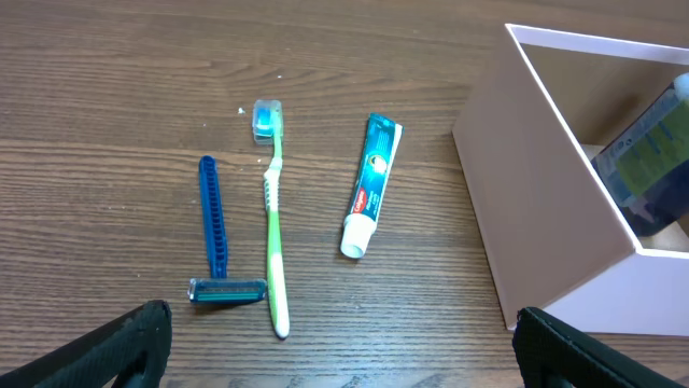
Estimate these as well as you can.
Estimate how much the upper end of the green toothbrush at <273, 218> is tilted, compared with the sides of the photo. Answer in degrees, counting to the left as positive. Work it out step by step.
Ends: upper <270, 100>; lower <278, 339>
Result: 2
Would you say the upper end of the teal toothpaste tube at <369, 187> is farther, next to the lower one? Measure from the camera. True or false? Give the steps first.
Ends: upper <387, 116>; lower <352, 258>
Axis, lower to upper (right, down, forward): [0.23, -0.72, 0.66]
Result: True.
